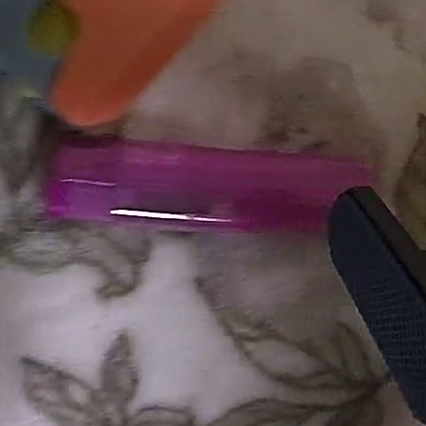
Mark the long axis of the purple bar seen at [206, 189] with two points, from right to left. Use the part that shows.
[370, 195] and [43, 174]
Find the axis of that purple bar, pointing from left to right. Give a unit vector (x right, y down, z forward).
x=0.94, y=0.06, z=0.35
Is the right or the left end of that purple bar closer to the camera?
The left end
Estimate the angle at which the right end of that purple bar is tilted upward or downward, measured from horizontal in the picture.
4° downward
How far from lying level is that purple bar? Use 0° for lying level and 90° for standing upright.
3°
